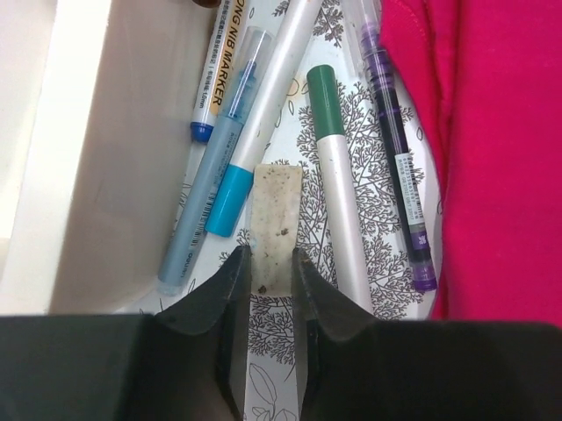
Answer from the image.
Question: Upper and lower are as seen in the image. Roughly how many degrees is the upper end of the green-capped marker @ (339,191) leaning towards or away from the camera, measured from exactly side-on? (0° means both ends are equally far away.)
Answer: away from the camera by 3°

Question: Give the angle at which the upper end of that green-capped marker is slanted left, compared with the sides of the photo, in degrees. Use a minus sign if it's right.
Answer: 9

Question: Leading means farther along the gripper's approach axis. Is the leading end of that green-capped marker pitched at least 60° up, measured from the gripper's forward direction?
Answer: no

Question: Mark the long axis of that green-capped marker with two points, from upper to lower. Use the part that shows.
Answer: (319,65) and (359,314)

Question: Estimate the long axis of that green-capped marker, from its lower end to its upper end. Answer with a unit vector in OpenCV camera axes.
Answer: x=-0.15, y=-0.99, z=0.02

